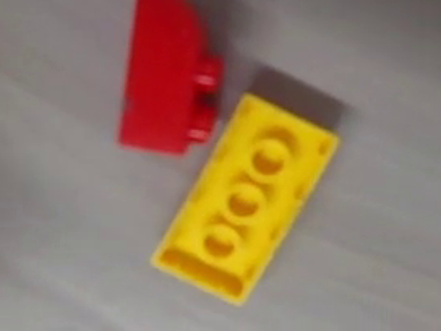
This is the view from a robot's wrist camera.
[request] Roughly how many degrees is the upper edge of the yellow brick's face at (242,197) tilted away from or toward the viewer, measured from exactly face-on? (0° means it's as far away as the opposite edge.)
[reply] Toward the viewer by 19 deg
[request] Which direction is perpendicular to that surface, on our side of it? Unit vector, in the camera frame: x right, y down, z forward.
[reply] [-0.10, 0.28, -0.95]
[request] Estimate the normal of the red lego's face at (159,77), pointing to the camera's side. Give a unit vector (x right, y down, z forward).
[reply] [-0.08, 0.25, -0.97]
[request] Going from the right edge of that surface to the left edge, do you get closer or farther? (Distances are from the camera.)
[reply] Farther
